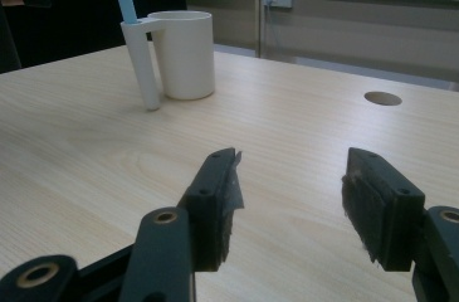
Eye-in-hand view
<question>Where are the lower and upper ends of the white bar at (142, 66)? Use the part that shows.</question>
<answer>(154, 109) and (129, 18)</answer>
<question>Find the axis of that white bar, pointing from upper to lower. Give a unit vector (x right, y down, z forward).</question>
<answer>[0.07, 0.79, 0.61]</answer>
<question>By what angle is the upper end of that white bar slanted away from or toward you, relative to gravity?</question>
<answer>Toward by 3 degrees</answer>
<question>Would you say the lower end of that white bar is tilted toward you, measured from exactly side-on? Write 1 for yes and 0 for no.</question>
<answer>0</answer>
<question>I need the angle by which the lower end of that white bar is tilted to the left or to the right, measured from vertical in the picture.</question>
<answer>Right by 15 degrees</answer>
